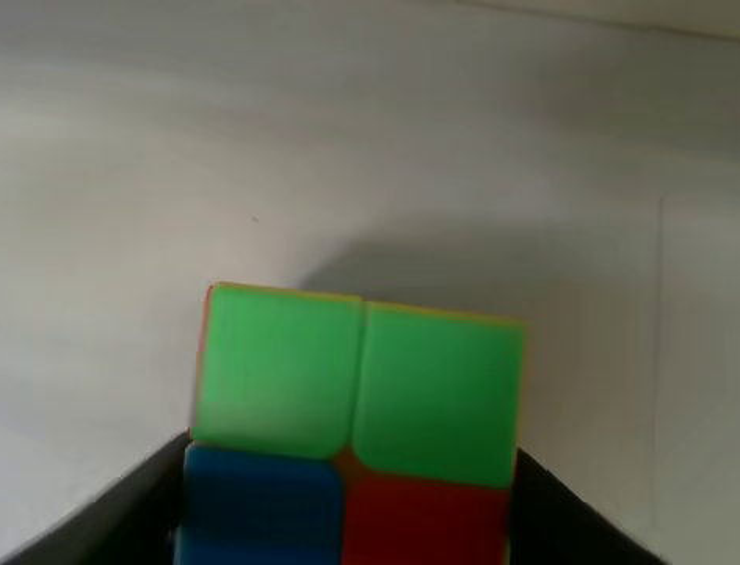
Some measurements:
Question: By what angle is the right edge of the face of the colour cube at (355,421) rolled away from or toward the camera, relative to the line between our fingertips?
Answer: 0 deg

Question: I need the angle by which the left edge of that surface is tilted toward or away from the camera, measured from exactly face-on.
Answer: Toward by 1 deg

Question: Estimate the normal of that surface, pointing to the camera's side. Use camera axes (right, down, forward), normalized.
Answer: (0.05, -0.10, -0.99)

